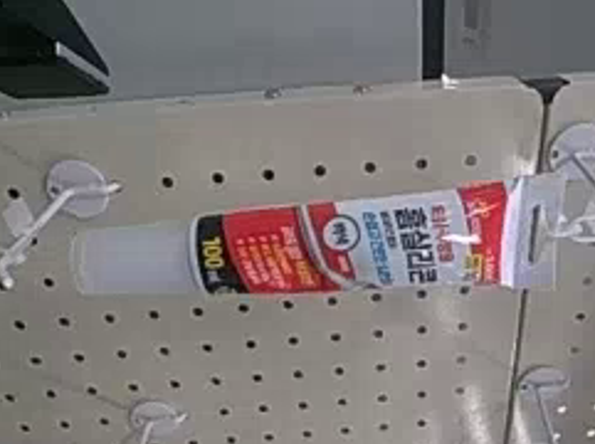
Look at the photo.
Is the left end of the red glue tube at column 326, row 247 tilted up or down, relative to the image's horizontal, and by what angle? 4° down
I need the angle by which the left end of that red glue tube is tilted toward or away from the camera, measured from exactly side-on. 2° away
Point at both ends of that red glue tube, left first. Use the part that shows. column 72, row 267 and column 566, row 228
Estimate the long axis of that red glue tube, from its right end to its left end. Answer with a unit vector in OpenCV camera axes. (-0.99, 0.08, 0.08)
